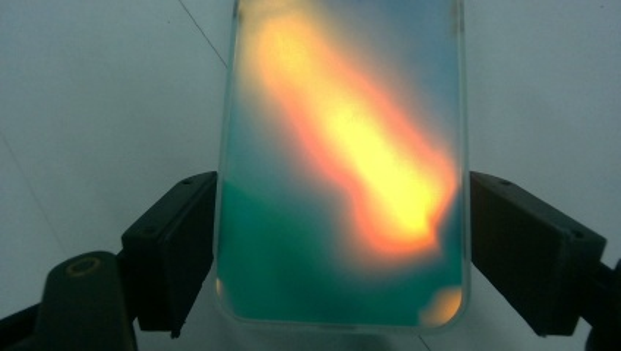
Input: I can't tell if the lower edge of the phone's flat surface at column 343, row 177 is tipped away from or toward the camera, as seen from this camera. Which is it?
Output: Toward
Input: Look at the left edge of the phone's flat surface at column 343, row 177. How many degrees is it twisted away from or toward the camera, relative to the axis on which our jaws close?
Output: Away by 1 degree
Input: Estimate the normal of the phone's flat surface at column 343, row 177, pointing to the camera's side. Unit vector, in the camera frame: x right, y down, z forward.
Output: x=-0.01, y=-0.18, z=-0.98
